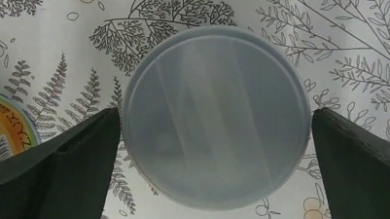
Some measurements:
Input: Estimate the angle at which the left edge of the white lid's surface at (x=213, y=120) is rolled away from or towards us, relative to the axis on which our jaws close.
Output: 2 deg away
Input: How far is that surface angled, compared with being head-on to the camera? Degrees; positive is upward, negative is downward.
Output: -17
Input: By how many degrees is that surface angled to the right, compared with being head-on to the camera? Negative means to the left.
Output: -4
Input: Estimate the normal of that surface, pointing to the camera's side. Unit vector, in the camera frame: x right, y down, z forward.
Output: x=-0.11, y=0.27, z=-0.96
